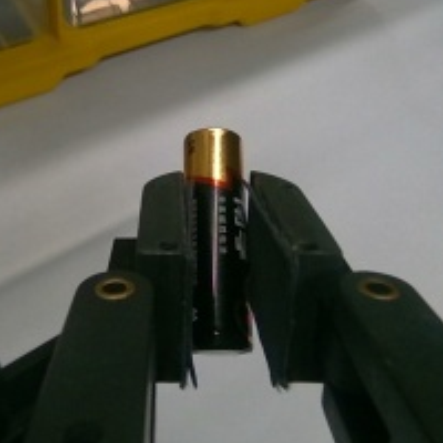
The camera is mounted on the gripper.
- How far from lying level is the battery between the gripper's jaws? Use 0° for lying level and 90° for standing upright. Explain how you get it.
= Ends: lower (221, 351); upper (214, 128)
Axis, upper to lower (right, down, forward): (0.03, 0.99, -0.13)
Up: (0.22, -0.53, -0.82)
Result: 25 deg
